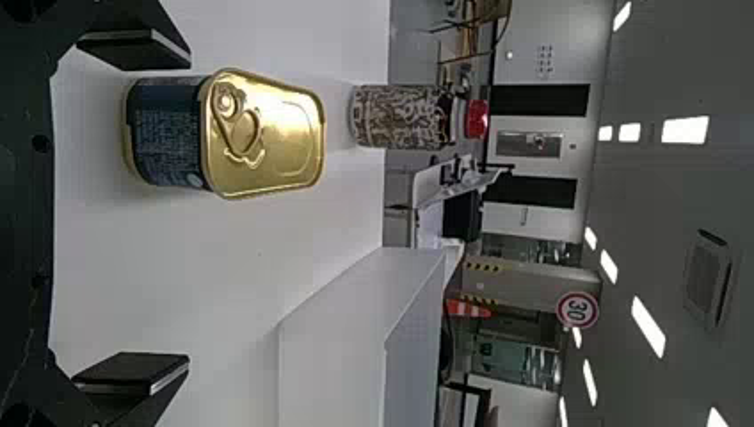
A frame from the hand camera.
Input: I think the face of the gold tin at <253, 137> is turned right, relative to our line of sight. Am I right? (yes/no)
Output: yes
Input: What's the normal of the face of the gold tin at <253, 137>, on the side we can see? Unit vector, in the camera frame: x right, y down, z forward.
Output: [0.93, 0.11, -0.35]
